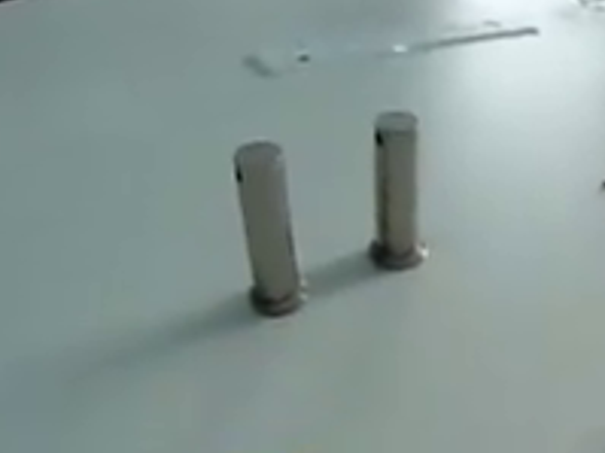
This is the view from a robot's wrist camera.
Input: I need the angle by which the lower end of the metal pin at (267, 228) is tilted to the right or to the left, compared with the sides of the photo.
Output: to the right by 9 degrees
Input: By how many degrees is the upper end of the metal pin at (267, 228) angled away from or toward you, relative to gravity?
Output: away from me by 1 degree
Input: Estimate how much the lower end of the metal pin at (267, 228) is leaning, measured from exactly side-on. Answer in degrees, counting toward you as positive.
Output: -31
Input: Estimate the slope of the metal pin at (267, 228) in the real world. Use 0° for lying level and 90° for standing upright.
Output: 88 degrees
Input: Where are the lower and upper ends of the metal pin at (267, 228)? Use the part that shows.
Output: (283, 314) and (256, 141)
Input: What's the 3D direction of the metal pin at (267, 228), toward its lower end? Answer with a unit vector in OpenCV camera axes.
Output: (0.11, 0.85, 0.51)
